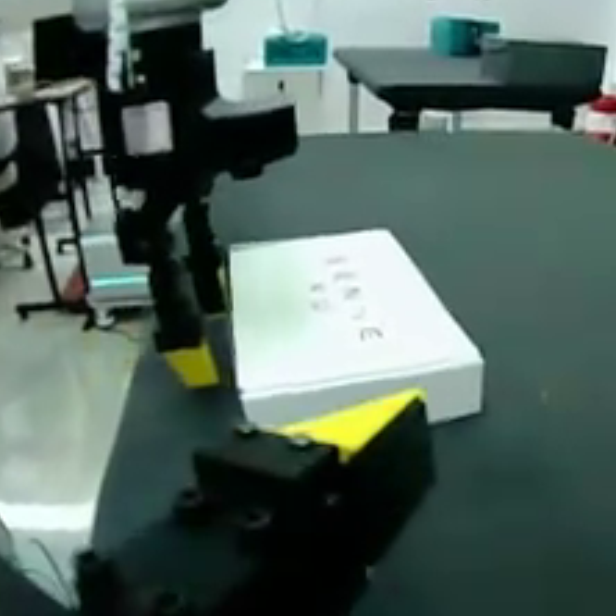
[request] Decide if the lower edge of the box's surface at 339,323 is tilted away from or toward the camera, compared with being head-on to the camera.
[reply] toward
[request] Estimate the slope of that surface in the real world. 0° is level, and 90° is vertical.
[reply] 0 deg
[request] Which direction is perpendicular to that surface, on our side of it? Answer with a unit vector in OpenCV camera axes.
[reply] (-0.09, -0.87, -0.49)
